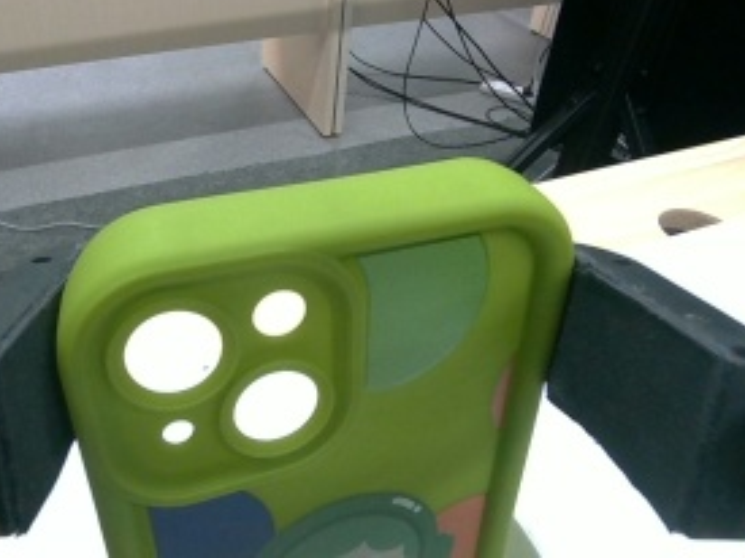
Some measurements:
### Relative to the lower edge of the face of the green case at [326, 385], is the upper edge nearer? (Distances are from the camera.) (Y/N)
Y

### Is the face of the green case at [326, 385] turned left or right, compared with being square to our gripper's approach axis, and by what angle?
right by 12 degrees

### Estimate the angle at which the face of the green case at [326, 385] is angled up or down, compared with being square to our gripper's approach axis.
down by 4 degrees

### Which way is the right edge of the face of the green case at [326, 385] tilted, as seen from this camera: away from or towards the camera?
away

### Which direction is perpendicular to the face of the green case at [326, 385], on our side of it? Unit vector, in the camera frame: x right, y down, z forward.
[0.35, 0.44, -0.83]

